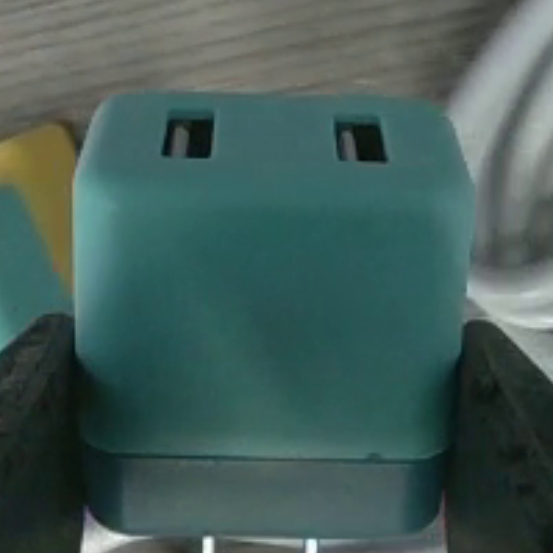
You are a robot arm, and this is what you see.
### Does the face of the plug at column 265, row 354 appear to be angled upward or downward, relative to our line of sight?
Downward.

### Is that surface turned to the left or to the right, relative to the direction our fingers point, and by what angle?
To the left by 2 deg.

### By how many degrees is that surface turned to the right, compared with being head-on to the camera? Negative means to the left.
-2

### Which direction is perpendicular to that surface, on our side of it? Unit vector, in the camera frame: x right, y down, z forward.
(-0.03, 0.36, -0.93)

